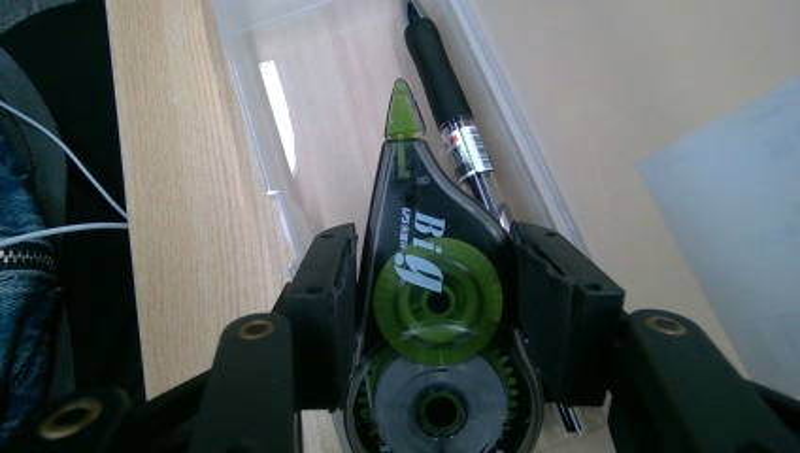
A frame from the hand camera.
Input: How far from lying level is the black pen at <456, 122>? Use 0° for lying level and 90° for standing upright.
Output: 1 degree
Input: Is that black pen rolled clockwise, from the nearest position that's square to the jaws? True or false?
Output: false
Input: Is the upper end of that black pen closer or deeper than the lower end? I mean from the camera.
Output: deeper
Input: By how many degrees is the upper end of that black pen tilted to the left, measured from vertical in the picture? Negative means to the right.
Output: 22
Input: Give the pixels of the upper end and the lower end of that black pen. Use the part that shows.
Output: <406, 2> and <500, 232>
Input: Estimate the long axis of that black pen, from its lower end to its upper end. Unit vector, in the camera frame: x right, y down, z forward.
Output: x=-0.33, y=-0.92, z=0.21
